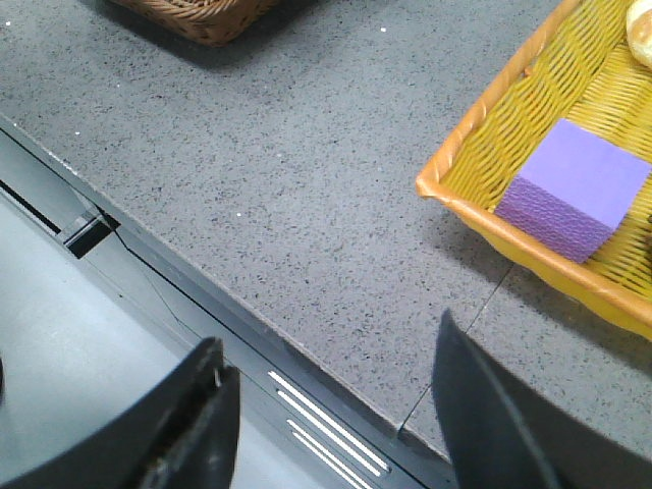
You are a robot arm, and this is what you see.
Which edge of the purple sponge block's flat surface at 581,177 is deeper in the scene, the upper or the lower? Upper.
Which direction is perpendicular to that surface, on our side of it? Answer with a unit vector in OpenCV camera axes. (0.04, -0.51, -0.86)
